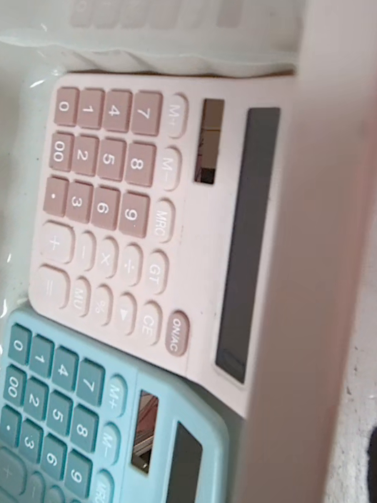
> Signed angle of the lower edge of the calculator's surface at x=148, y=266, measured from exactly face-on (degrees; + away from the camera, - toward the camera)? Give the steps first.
Normal (right, down, forward): x=-0.44, y=0.02, z=-0.90
Result: 3
